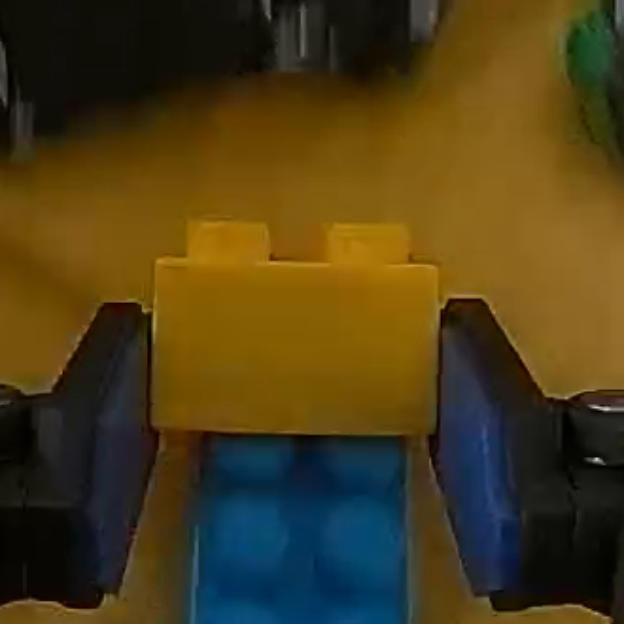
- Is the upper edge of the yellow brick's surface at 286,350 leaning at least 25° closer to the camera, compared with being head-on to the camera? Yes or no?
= no
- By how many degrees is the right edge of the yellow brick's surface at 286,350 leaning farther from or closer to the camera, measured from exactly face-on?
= closer to the camera by 2°
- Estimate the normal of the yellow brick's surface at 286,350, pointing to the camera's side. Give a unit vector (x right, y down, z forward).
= x=-0.02, y=0.25, z=-0.97
